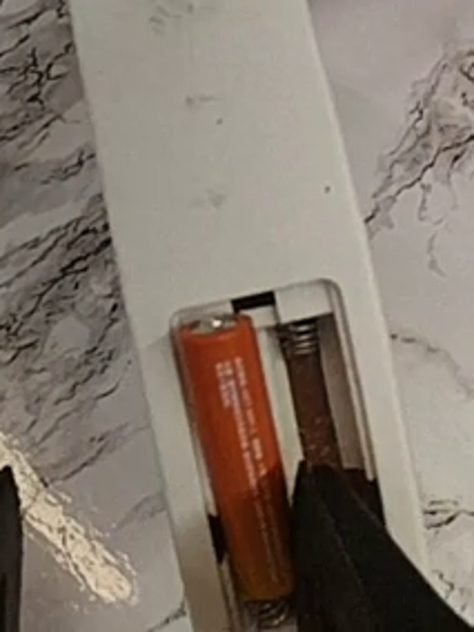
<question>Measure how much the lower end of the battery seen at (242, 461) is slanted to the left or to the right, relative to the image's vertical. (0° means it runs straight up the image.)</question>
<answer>12° to the right.</answer>
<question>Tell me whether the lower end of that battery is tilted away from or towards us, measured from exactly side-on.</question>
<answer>Away from us.</answer>
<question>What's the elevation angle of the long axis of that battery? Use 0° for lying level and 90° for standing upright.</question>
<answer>30°.</answer>
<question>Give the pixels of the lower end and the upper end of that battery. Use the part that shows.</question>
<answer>(271, 606) and (212, 316)</answer>
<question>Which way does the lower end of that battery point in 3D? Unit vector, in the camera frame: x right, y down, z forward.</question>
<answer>x=0.20, y=0.97, z=0.15</answer>
